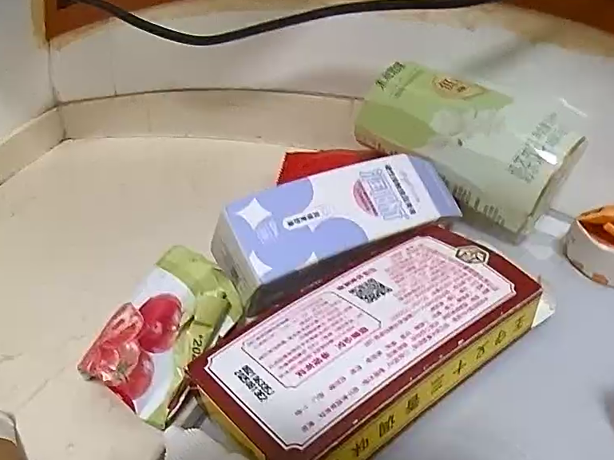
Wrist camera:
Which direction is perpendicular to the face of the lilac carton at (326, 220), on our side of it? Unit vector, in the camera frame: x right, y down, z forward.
x=0.27, y=-0.47, z=-0.84
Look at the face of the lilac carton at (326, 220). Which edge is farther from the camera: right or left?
right
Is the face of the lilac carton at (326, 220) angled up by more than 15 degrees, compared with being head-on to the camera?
yep
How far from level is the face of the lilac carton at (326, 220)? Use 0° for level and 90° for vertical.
34 degrees
